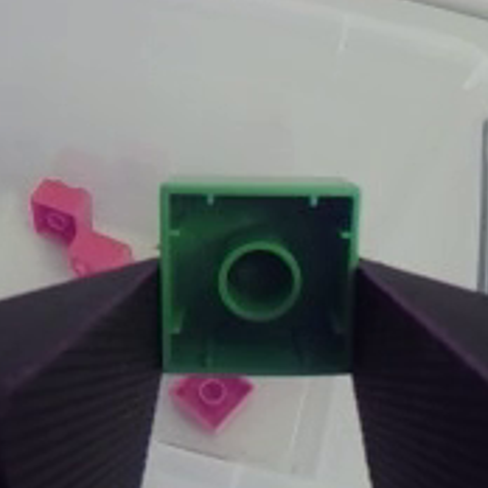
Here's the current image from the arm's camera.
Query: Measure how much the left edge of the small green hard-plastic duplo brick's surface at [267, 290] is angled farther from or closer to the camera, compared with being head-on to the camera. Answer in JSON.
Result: {"direction": "closer", "degrees": 2}
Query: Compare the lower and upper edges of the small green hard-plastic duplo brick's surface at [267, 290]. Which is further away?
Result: The lower edge
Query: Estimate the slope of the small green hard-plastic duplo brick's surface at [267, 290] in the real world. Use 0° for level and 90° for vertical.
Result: 43 degrees
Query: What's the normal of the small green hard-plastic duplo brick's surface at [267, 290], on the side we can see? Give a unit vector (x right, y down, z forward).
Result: x=0.00, y=0.24, z=-0.97
